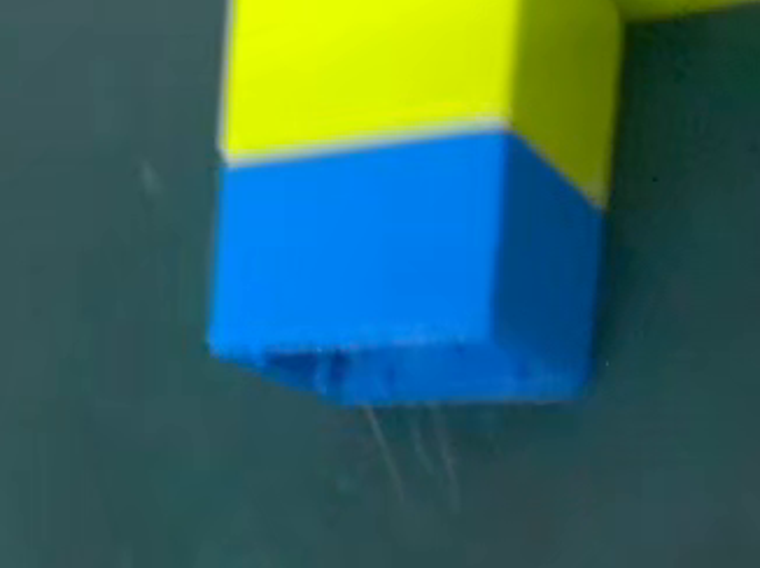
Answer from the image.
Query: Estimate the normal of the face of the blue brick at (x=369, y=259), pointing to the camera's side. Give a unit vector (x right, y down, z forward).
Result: (-0.39, -0.25, -0.89)
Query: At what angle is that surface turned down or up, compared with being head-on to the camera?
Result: 17 degrees up
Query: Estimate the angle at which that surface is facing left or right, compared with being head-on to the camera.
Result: 24 degrees left
